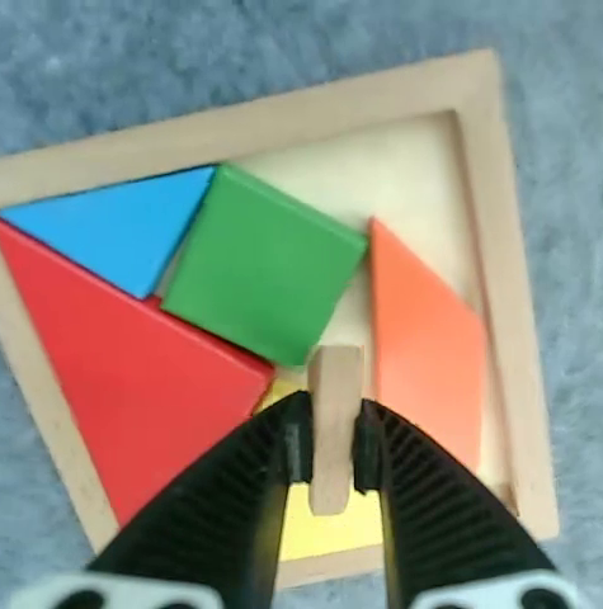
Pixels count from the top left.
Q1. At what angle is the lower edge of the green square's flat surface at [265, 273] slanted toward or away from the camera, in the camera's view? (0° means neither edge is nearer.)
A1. Away from the camera by 14 degrees

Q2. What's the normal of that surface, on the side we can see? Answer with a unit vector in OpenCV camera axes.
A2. [-0.08, 0.28, -0.96]

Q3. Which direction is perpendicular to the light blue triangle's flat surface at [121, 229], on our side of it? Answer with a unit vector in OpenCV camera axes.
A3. [-0.07, 0.27, -0.96]

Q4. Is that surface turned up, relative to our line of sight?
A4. Nope

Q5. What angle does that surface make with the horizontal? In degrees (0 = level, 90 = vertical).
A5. 2 degrees

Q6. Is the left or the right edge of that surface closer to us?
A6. The right edge

